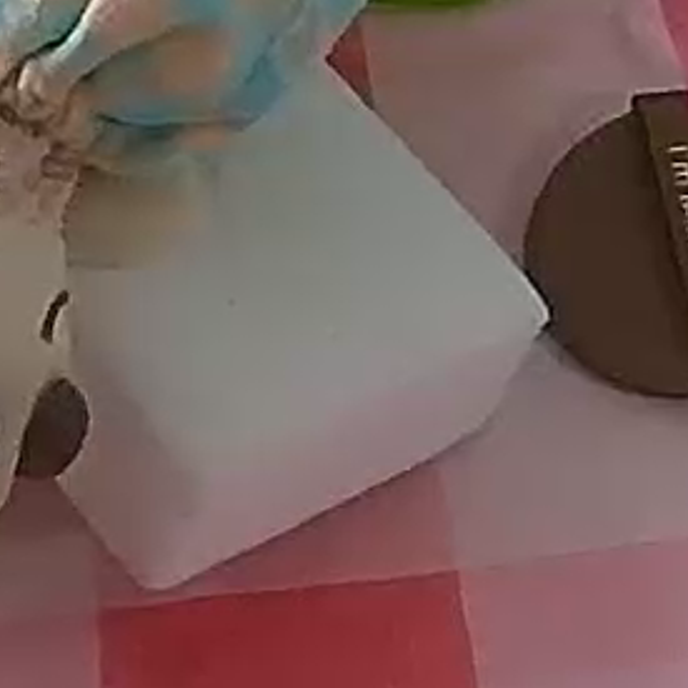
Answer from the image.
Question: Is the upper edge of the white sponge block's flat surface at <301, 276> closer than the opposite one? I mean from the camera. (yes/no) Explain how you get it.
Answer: Normal (right, down, forward): x=0.36, y=-0.52, z=-0.78
Result: No.

